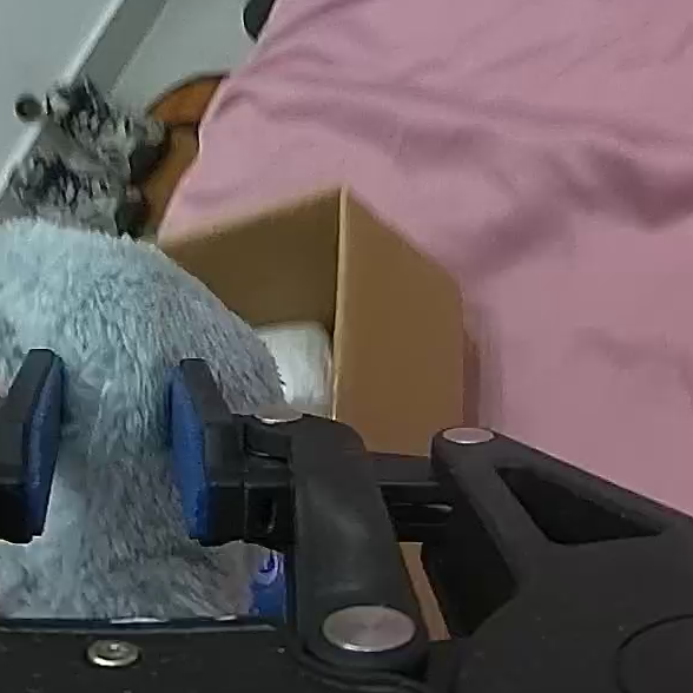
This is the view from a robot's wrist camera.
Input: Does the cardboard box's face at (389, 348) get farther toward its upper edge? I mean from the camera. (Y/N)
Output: Y
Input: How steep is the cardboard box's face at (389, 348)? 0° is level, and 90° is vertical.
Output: 85 degrees
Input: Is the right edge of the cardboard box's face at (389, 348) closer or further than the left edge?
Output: Further
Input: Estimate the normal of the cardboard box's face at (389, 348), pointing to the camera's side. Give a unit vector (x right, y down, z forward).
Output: [0.82, -0.22, -0.52]
